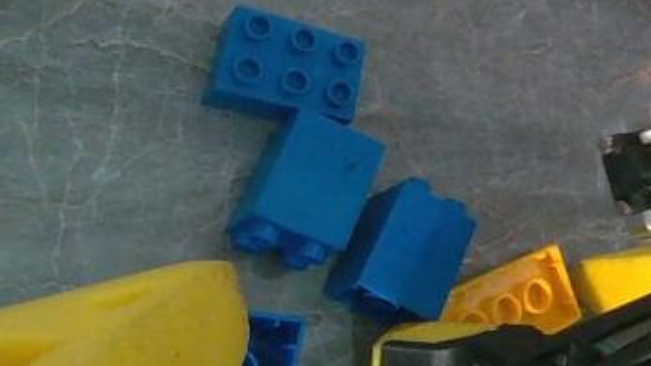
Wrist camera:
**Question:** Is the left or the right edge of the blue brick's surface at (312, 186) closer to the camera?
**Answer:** left

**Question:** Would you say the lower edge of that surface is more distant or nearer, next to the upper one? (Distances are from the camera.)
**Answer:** nearer

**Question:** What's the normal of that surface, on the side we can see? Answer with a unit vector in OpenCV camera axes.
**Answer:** [0.34, -0.19, -0.92]

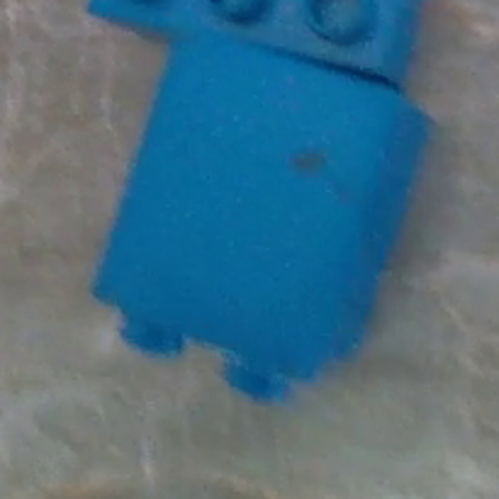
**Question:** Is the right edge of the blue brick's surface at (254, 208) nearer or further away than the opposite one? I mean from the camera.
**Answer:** nearer

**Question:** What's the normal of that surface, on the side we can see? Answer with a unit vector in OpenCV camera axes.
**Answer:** [-0.32, 0.03, -0.95]

